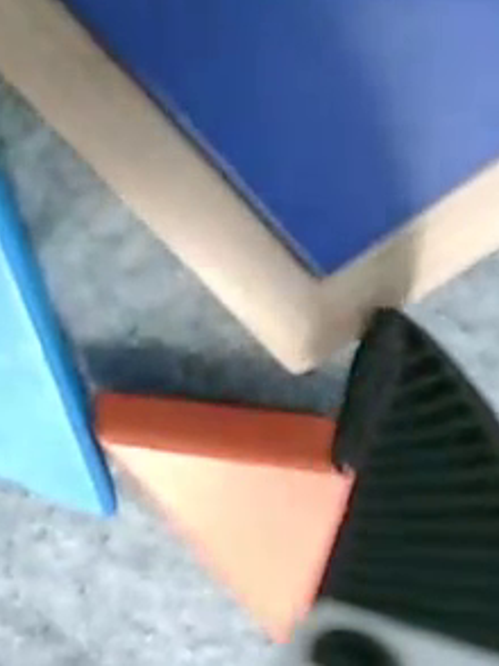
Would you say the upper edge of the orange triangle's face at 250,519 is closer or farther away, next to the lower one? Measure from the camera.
Closer.
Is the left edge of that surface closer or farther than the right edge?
Closer.
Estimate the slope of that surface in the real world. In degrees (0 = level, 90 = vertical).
4°.
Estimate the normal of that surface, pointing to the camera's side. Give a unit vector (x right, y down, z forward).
[0.15, 0.60, -0.79]
